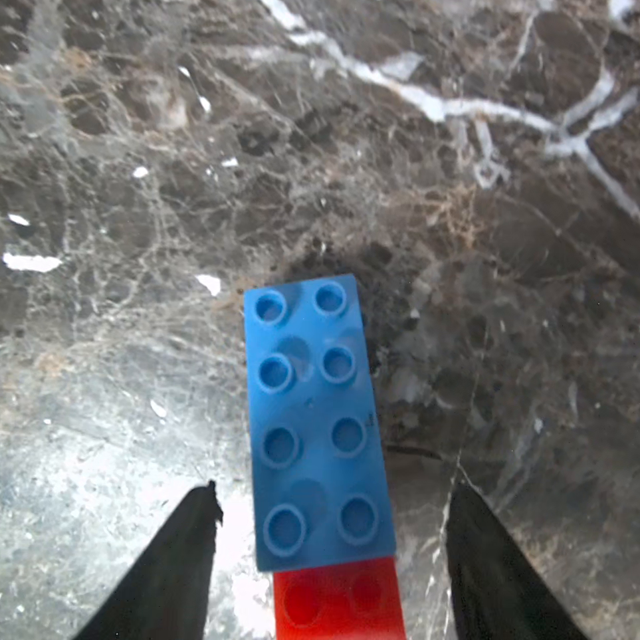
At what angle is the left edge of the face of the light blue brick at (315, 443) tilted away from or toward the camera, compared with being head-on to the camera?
3° away
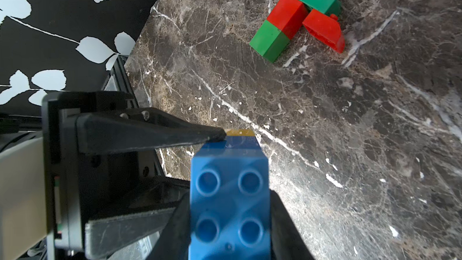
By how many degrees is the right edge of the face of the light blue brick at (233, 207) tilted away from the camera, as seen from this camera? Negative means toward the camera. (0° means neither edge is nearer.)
0
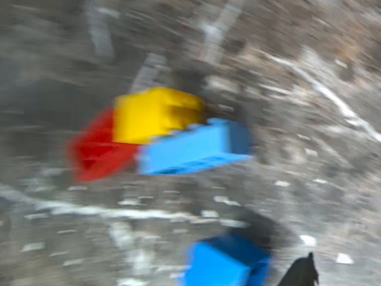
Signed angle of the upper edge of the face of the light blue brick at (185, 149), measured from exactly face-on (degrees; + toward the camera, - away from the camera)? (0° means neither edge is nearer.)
-5
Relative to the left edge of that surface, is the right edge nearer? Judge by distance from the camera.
yes
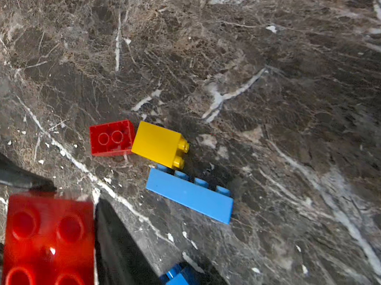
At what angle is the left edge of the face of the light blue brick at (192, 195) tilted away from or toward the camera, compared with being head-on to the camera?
6° away
